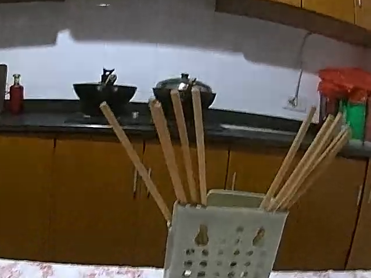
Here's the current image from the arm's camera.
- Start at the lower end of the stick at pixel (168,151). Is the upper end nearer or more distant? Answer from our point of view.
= nearer
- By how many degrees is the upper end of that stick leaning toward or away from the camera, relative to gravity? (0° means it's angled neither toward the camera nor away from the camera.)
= 25 degrees toward the camera
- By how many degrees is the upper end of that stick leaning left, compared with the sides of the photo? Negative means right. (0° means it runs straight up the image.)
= 15
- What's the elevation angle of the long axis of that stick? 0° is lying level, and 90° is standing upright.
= 60 degrees
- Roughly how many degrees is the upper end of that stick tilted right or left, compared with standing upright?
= 19 degrees left
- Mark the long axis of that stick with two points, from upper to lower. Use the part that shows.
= (153,99) and (182,203)
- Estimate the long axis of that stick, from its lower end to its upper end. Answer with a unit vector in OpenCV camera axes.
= x=-0.20, y=-0.85, z=-0.49
